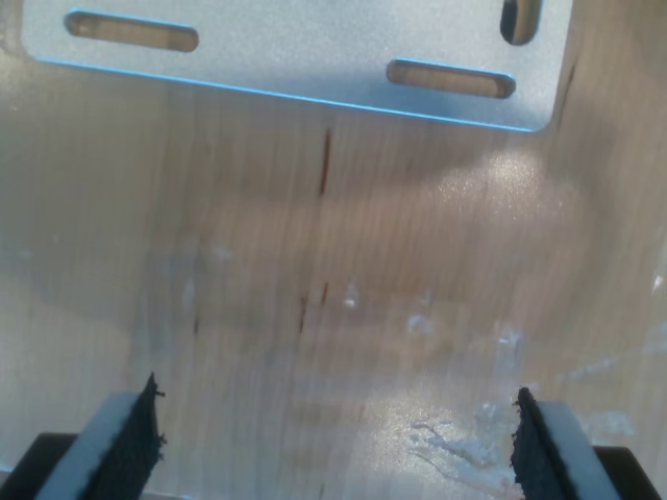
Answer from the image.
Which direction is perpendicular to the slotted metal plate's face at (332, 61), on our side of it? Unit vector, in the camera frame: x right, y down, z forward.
x=0.01, y=0.21, z=-0.98
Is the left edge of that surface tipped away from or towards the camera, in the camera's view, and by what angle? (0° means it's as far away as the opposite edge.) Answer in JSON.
{"direction": "none", "degrees": 0}
